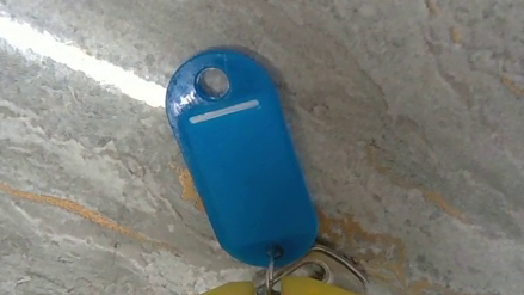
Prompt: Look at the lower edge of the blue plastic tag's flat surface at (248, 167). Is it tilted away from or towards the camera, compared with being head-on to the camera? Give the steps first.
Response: Normal (right, down, forward): [0.02, 0.38, -0.93]
Result: away

